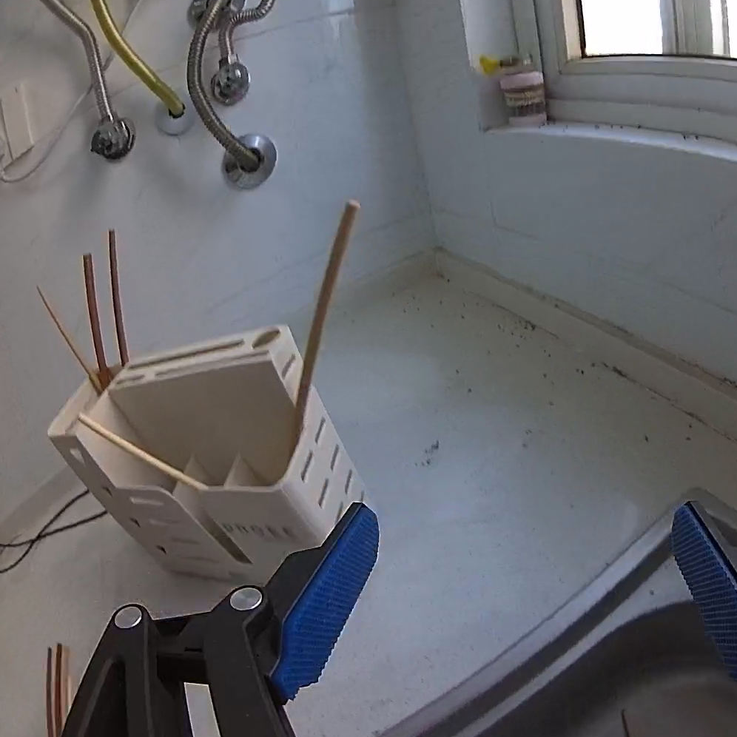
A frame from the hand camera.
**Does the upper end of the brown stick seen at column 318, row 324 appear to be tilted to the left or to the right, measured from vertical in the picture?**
To the right

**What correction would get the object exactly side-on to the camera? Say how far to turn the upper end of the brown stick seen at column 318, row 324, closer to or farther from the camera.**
Turn it 20° farther from the camera

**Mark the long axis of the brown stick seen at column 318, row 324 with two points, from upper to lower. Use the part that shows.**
column 354, row 200 and column 293, row 450

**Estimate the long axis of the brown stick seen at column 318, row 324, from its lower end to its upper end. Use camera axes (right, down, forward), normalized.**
x=0.25, y=-0.89, z=-0.38

